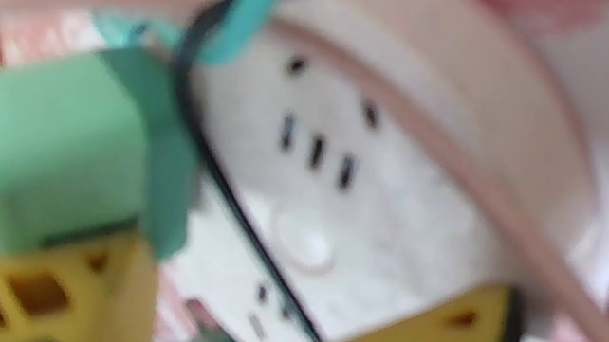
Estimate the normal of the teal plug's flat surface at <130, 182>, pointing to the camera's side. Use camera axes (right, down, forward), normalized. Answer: [0.67, 0.49, -0.55]
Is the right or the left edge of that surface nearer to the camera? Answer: left
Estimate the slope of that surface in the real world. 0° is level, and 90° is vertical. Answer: 89 degrees
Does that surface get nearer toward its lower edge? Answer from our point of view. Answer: no
